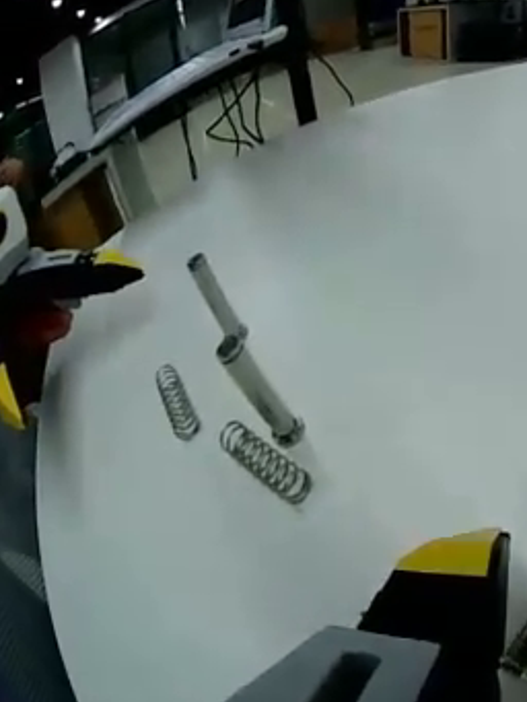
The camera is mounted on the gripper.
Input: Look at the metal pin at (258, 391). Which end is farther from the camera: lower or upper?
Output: Lower.
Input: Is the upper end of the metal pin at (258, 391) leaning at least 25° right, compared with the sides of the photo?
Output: No.
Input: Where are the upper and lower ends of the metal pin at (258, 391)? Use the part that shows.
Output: (223, 339) and (297, 441)
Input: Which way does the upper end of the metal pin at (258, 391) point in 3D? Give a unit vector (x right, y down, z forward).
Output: x=-0.44, y=-0.65, z=-0.62
